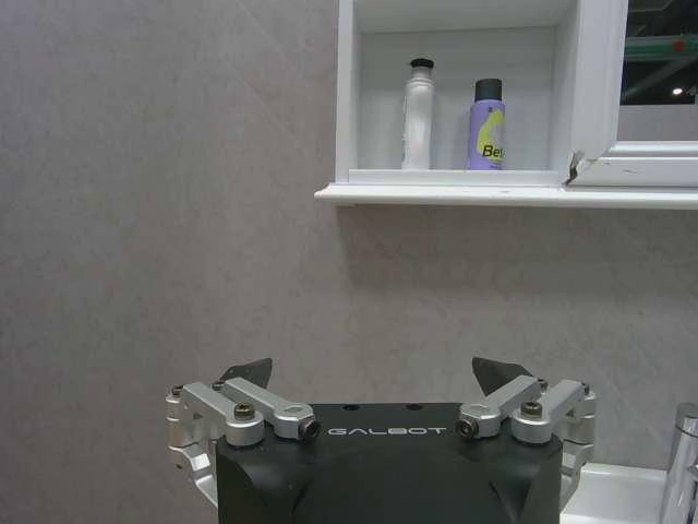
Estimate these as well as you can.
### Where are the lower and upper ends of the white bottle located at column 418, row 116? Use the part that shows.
column 415, row 170 and column 422, row 58

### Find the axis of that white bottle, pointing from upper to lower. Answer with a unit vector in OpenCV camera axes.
(-0.05, 0.99, 0.10)

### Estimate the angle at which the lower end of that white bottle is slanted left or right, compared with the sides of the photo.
left by 4 degrees

